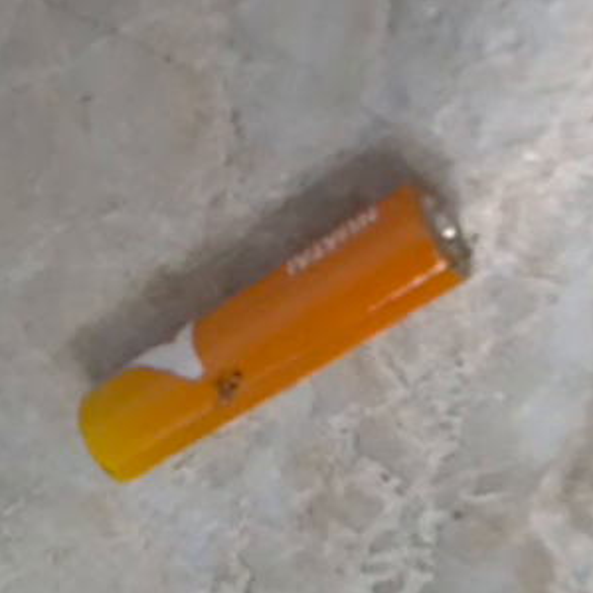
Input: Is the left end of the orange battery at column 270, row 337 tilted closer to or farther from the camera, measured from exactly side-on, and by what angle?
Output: Farther by 23 degrees
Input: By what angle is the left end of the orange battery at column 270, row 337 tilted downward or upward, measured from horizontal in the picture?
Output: Down by 32 degrees
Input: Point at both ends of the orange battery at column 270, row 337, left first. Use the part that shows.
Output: column 90, row 450 and column 453, row 222
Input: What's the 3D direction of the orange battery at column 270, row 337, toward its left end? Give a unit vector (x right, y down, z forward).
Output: (-0.80, 0.48, 0.35)
